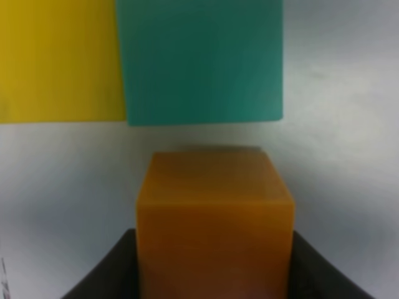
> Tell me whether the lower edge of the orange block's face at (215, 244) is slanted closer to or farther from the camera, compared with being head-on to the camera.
farther
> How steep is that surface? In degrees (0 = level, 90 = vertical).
8°
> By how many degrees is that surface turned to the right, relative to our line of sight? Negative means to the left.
5
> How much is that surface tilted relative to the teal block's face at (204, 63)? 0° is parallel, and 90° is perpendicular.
9°
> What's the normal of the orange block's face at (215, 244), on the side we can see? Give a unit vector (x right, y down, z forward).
x=0.04, y=0.27, z=-0.96
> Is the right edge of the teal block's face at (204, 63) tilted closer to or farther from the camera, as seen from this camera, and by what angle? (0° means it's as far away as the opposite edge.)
5° closer
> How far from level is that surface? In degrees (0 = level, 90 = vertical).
4°
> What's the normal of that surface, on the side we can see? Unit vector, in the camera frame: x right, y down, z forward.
x=-0.10, y=0.20, z=-0.97
